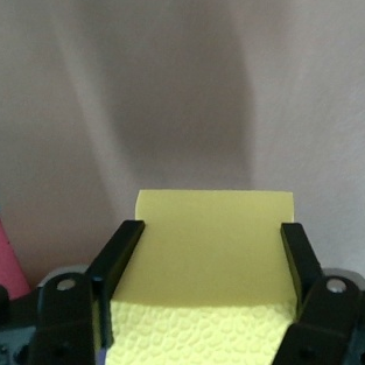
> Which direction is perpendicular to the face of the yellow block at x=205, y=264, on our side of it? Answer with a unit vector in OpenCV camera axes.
x=-0.04, y=-0.82, z=-0.57
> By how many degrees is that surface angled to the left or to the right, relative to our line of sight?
to the left by 2°
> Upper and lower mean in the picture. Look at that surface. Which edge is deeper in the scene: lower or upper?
the upper edge
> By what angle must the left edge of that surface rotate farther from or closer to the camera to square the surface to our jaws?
turn it farther from the camera by 2°
